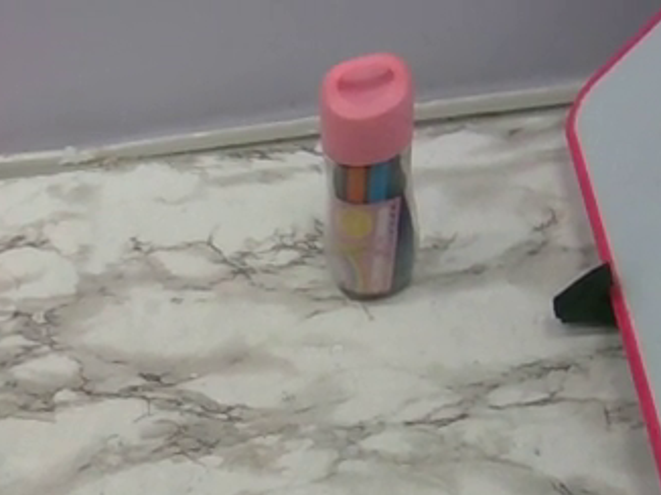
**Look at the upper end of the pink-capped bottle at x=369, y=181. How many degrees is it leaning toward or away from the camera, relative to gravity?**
Away from the camera by 1°

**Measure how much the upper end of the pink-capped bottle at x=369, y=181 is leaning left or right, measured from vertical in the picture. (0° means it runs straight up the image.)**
Left by 3°

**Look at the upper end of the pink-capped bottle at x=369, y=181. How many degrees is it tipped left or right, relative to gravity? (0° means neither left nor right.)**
0°

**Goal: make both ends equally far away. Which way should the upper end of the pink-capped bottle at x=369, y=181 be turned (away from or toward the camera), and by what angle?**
Turn it away from the camera by 39°

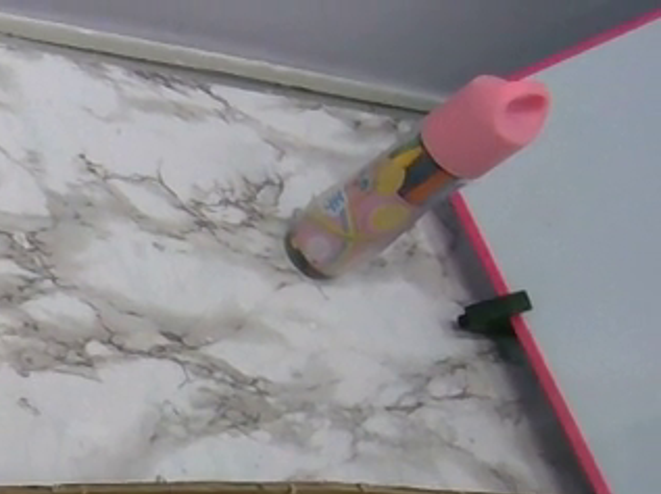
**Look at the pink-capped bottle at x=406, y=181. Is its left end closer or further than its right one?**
Further

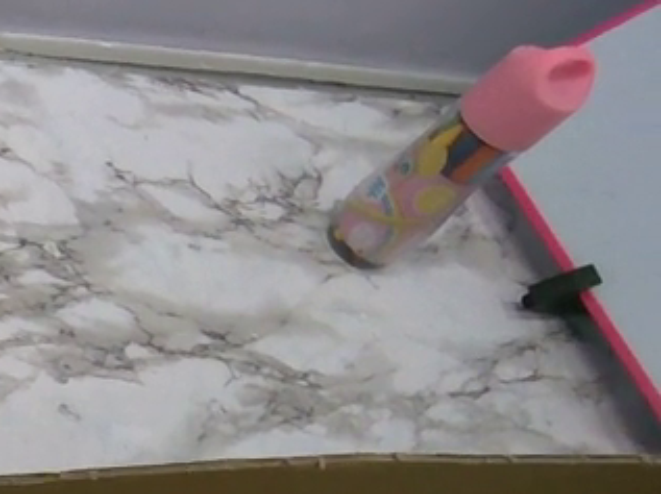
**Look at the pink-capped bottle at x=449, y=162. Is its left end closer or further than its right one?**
Further

